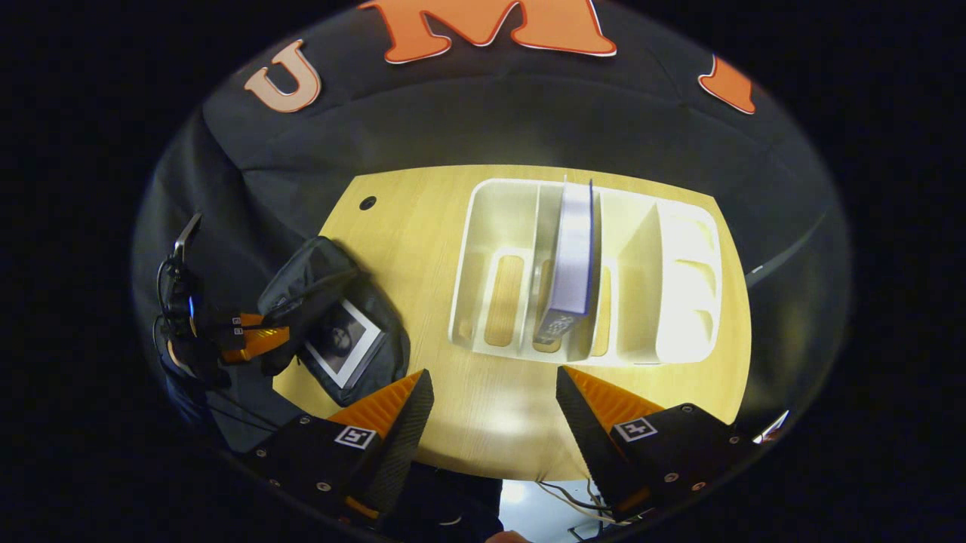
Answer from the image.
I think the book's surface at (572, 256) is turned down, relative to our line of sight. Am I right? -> no
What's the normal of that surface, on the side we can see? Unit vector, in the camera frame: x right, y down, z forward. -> x=-0.17, y=-0.42, z=-0.89
